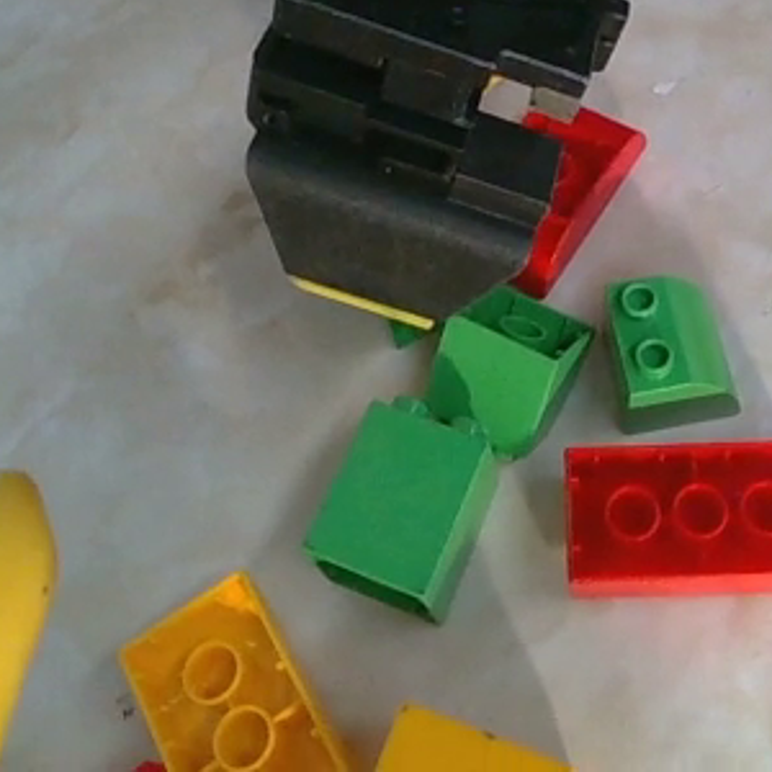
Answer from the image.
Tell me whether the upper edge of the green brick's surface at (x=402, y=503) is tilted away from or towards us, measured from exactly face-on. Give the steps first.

Normal (right, down, forward): [-0.20, -0.36, -0.91]
Result: away from us

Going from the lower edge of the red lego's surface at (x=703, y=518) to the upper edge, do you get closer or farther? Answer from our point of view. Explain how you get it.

Normal (right, down, forward): [-0.20, -0.37, -0.91]
Result: farther

